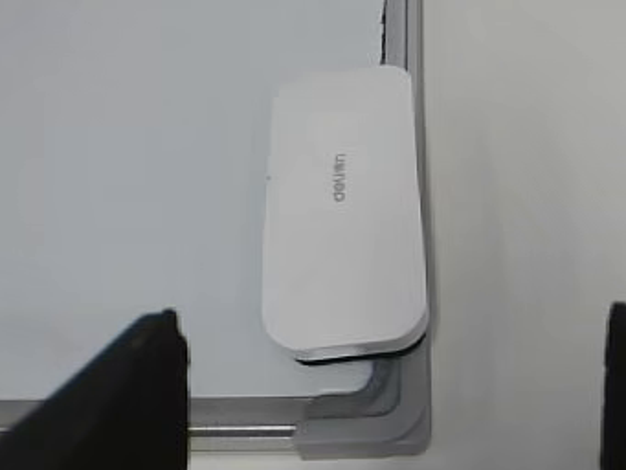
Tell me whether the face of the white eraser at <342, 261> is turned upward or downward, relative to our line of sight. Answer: up
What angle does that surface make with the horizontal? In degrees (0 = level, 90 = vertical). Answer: 3 degrees
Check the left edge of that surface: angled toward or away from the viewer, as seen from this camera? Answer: away
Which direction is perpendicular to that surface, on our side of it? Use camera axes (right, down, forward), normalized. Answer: x=-0.18, y=-0.53, z=-0.83
